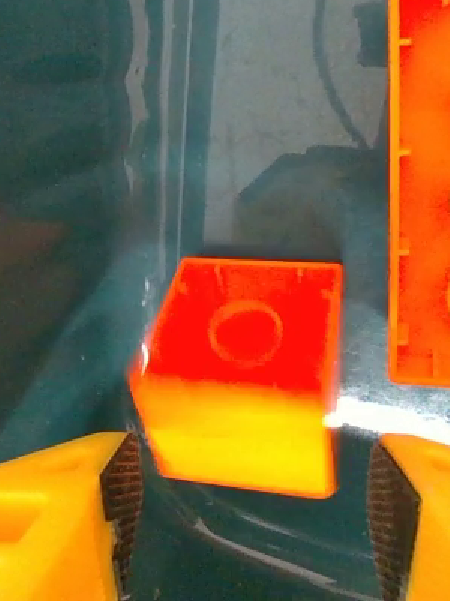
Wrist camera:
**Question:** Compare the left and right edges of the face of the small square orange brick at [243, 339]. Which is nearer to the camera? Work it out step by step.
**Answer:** Normal (right, down, forward): (-0.16, -0.51, -0.85)
Result: right

